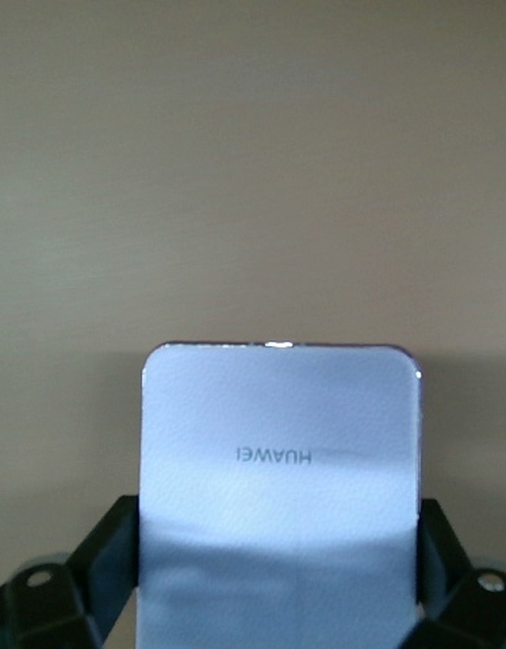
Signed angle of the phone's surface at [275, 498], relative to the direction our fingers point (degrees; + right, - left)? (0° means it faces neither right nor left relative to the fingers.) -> -4
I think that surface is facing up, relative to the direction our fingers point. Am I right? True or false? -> True
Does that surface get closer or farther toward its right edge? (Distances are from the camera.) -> Closer
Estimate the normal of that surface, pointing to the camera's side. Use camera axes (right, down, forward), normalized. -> x=-0.19, y=-0.08, z=-0.98
